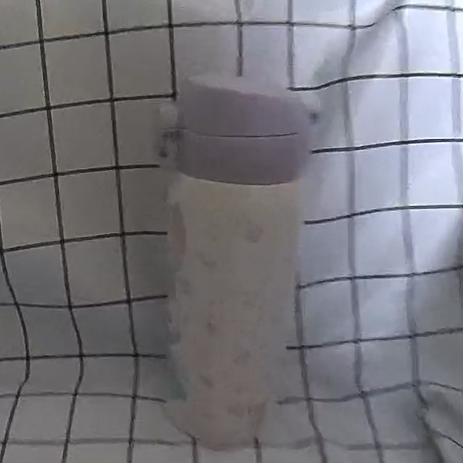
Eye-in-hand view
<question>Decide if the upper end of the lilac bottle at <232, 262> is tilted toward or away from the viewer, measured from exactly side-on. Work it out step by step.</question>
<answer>Ends: upper <238, 78>; lower <223, 449>
Axis, lower to upper (right, down, forward): (0.04, -0.93, -0.37)
Result: Toward</answer>
